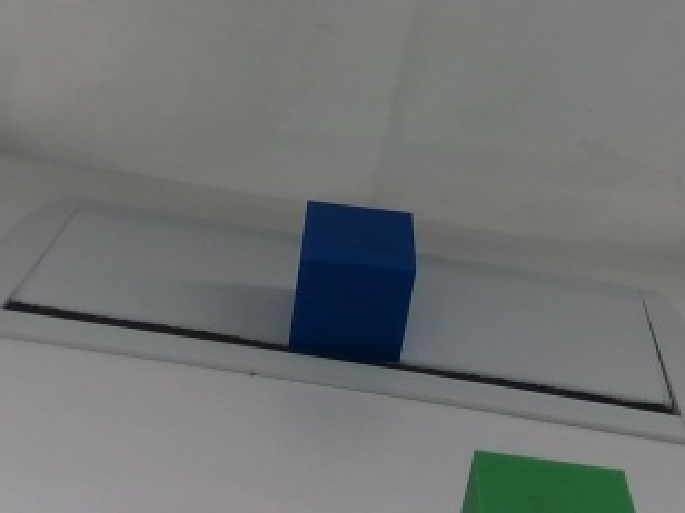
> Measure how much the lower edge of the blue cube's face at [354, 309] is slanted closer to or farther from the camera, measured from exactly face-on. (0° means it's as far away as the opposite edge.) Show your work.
Normal (right, down, forward): (-0.09, 0.57, -0.81)
Result: Farther by 38°.
